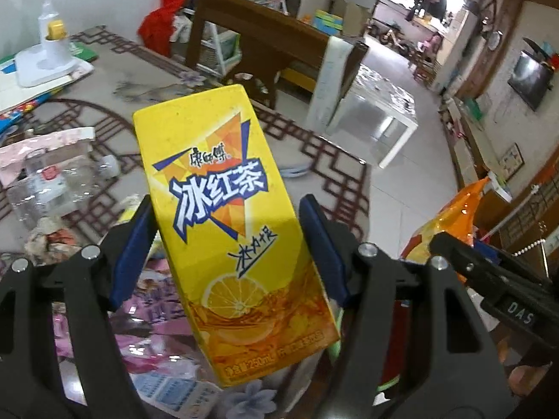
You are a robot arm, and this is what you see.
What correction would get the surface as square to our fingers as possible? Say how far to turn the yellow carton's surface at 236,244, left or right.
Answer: Turn it left by 5°.
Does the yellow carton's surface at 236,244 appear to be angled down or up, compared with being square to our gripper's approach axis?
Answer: Up.
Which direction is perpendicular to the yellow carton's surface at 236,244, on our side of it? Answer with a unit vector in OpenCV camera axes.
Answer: (0.26, -0.11, -0.96)
